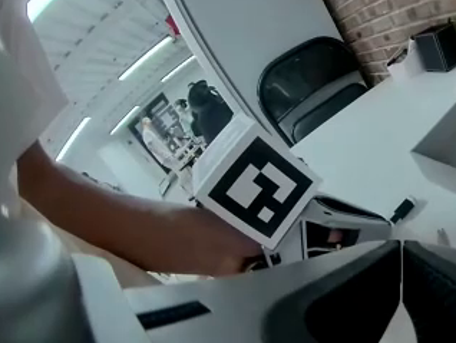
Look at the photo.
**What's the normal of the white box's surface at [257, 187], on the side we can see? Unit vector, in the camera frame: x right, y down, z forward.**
(-0.11, 0.09, -0.99)

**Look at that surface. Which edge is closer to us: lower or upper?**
The upper edge

